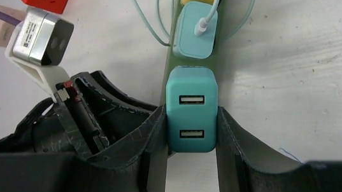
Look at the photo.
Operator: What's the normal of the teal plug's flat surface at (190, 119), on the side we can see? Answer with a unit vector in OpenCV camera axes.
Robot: (-0.08, 0.27, -0.96)
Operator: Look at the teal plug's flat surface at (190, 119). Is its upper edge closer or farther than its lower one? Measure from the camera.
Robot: closer
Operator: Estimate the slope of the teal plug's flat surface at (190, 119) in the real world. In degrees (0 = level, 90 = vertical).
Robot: 36 degrees
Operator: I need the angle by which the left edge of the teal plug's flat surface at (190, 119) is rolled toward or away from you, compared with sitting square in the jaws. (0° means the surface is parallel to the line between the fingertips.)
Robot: 1 degree toward me
